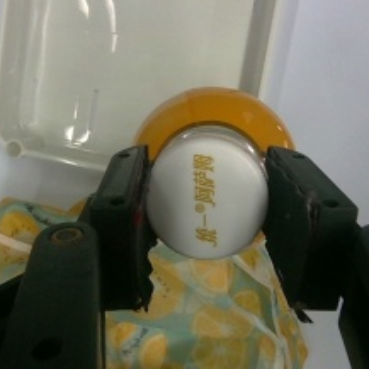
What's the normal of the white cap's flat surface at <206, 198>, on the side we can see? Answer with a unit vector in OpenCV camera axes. [-0.06, 0.26, -0.96]
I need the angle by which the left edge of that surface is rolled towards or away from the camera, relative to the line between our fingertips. away by 5 degrees
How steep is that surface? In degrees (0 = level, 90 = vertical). 4 degrees
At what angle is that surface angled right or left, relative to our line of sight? 0 degrees
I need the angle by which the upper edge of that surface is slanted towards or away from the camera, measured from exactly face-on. towards by 17 degrees
